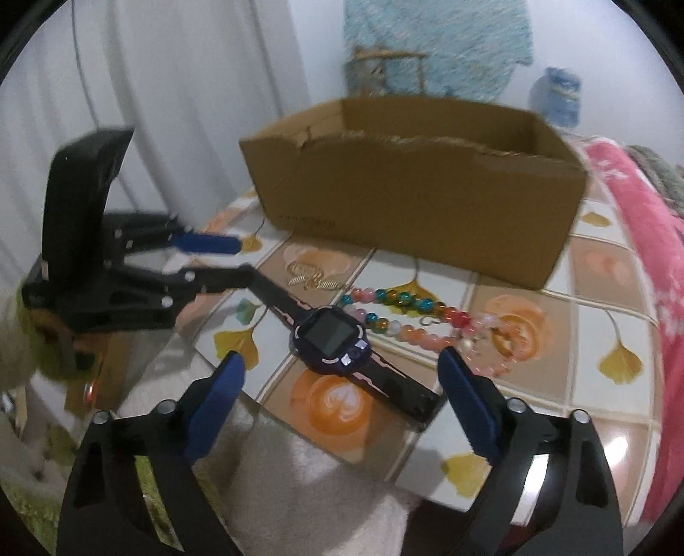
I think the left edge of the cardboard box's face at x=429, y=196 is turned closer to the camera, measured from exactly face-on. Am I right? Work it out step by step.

Normal (right, down, forward): x=-0.46, y=0.71, z=-0.53
Result: nope

